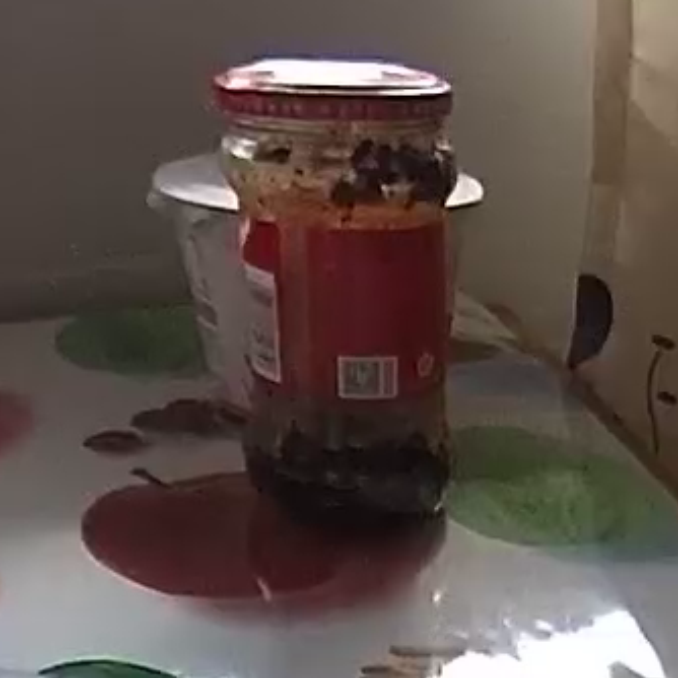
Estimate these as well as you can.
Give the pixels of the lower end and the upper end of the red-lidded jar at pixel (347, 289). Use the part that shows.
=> (354, 523) and (328, 58)
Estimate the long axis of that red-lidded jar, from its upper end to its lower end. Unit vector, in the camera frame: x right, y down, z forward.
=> (0.01, 0.95, 0.32)
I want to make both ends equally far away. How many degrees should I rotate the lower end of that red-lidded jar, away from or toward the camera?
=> turn it toward the camera by 17 deg
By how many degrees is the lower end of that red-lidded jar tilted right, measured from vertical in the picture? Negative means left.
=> 3
